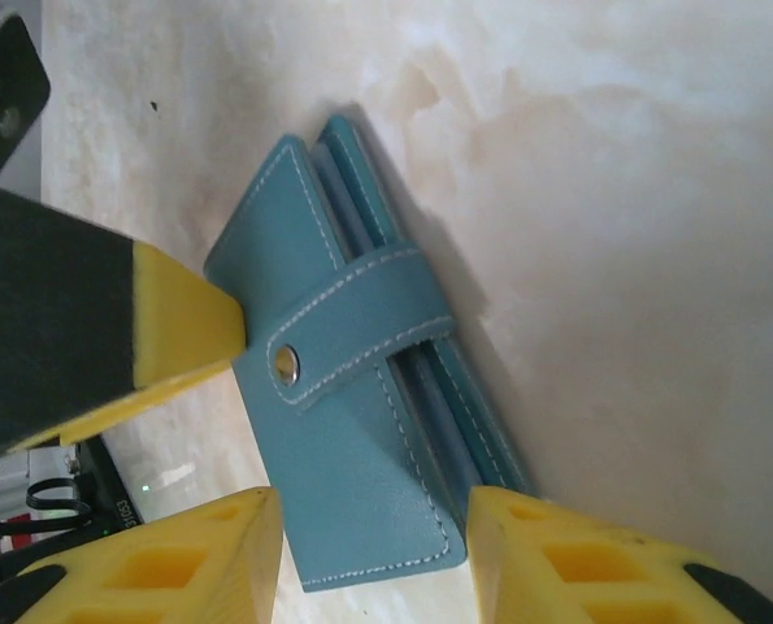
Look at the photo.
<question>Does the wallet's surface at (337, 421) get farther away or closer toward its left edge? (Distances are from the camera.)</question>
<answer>Farther away.</answer>
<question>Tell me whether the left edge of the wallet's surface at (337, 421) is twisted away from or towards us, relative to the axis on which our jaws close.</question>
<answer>Away.</answer>
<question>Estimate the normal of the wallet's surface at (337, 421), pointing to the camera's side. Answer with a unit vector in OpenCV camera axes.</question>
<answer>[-0.71, 0.11, -0.69]</answer>
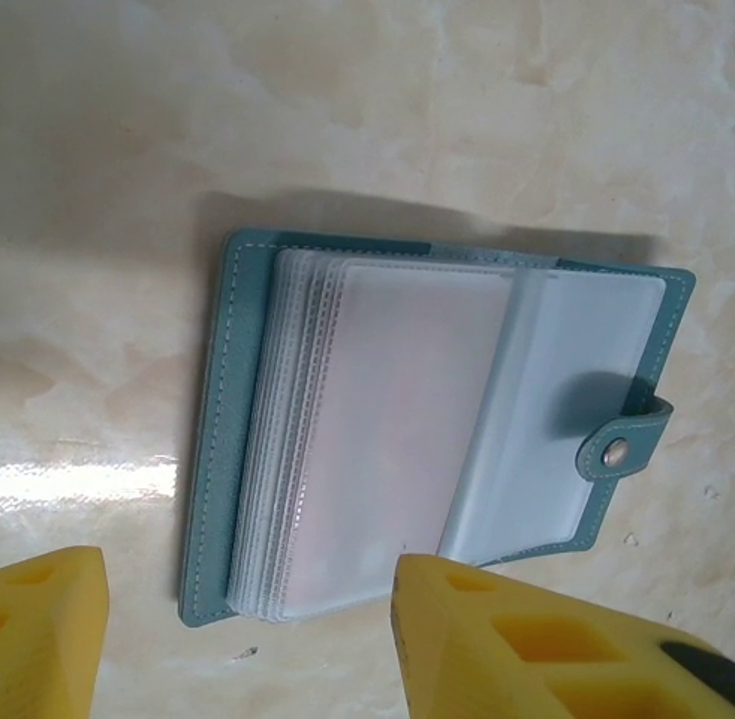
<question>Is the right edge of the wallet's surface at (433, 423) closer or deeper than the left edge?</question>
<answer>Deeper.</answer>
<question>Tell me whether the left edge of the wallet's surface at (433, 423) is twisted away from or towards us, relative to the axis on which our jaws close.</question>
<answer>Towards.</answer>
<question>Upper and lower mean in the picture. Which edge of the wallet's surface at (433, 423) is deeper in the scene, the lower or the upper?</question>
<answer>Lower.</answer>
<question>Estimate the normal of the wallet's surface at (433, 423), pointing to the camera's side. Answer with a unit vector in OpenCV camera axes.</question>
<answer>[0.59, 0.31, -0.74]</answer>
